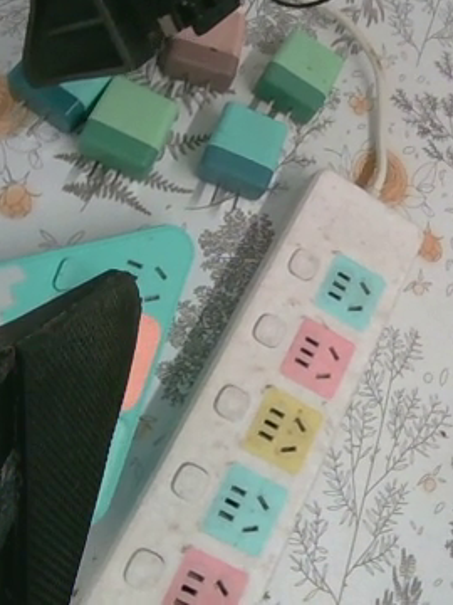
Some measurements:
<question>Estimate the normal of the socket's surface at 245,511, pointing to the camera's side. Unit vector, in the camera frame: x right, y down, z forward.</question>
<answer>[0.21, -0.12, -0.97]</answer>
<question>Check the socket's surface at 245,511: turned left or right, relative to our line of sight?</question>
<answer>Right.</answer>
